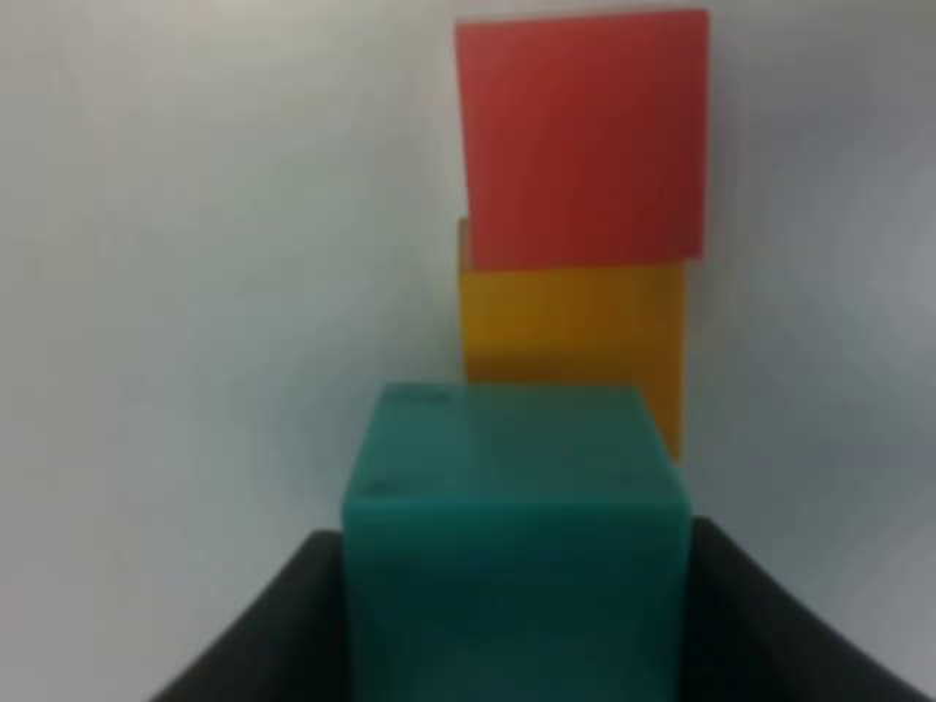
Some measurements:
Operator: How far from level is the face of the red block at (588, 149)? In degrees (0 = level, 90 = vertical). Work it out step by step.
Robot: Normal (right, down, forward): x=0.02, y=0.29, z=-0.96
Up: x=0.05, y=0.33, z=-0.94
Result: 3 degrees.
